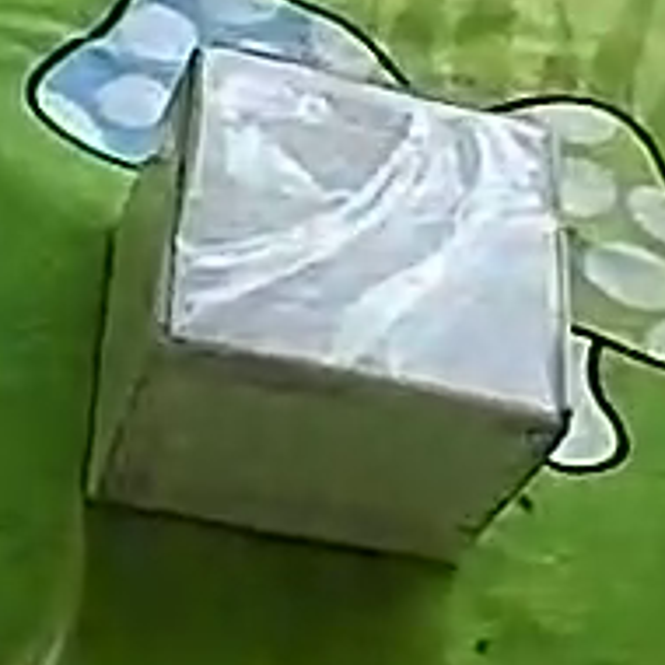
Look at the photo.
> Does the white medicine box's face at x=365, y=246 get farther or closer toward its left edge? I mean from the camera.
closer
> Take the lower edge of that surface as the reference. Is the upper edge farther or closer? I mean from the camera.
farther
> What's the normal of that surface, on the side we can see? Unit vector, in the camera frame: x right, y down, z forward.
x=0.31, y=-0.52, z=-0.80
